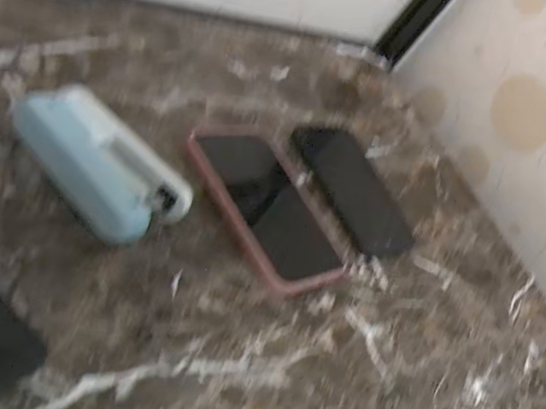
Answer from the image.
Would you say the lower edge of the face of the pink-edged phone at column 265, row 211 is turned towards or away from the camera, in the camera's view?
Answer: Towards
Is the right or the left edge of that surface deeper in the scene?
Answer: Right
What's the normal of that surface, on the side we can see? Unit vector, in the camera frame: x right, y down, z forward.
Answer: x=0.48, y=-0.58, z=-0.66
